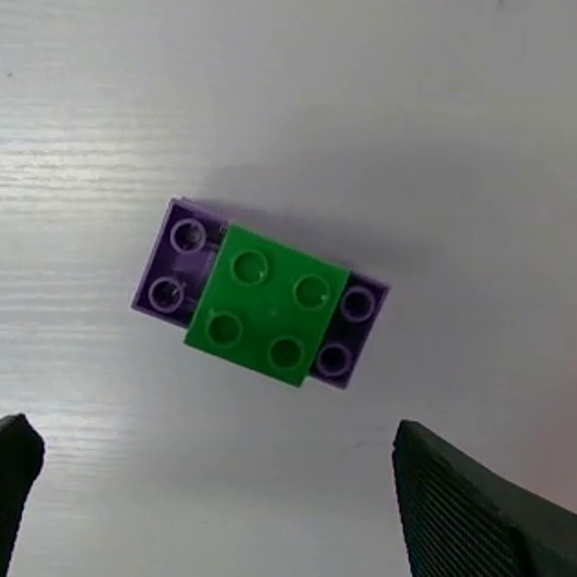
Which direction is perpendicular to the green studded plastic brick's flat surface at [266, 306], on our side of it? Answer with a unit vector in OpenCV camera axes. x=0.14, y=0.12, z=-0.98
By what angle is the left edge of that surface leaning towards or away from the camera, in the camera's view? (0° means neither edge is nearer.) 7° towards the camera
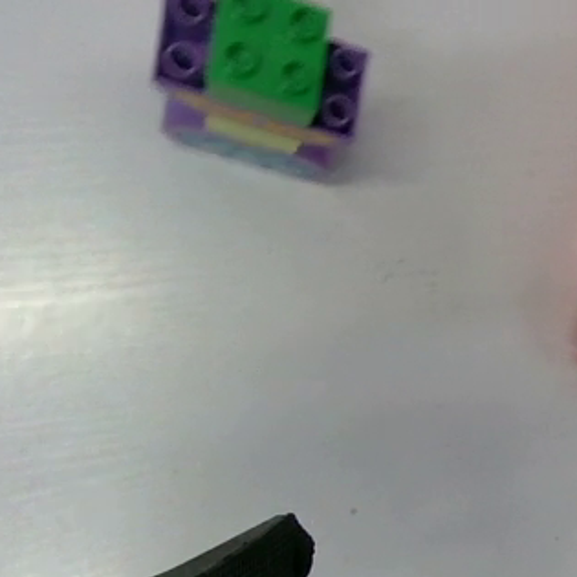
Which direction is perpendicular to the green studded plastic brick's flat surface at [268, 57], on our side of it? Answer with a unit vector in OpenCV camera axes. x=0.09, y=0.02, z=-1.00
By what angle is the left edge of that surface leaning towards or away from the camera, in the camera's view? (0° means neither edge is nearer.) 5° towards the camera
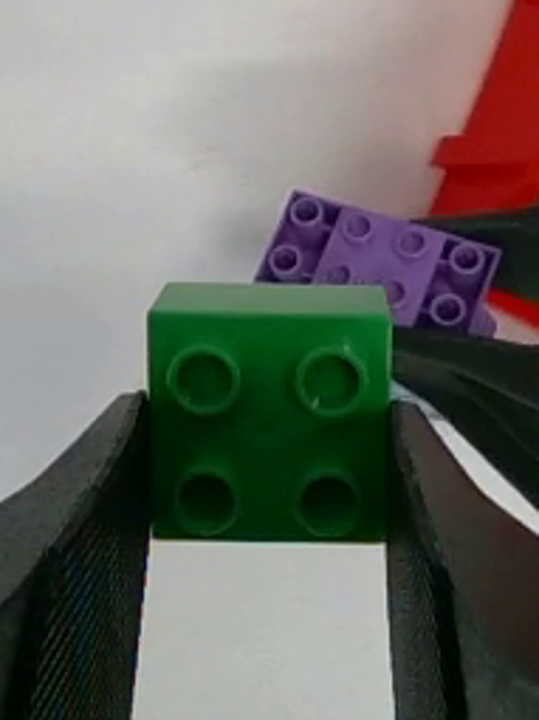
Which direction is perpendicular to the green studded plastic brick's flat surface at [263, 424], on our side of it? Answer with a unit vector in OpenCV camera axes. x=-0.07, y=0.22, z=-0.97
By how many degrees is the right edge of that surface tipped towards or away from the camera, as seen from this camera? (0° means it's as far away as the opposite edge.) 5° towards the camera
